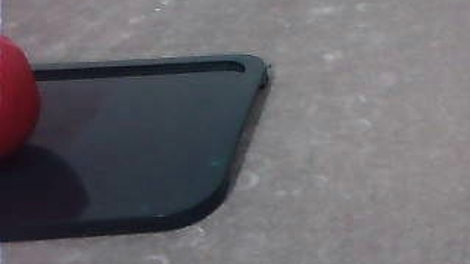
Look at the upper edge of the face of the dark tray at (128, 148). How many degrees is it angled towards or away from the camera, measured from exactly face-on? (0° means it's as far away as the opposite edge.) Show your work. Normal (right, down, forward): (-0.20, -0.84, -0.50)
Result: Away by 59°
